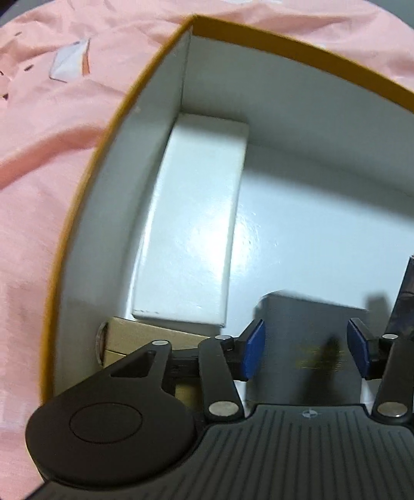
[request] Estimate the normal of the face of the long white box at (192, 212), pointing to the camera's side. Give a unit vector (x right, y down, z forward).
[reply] x=0.08, y=-0.29, z=-0.95
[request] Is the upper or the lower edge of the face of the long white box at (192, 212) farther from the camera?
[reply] Upper
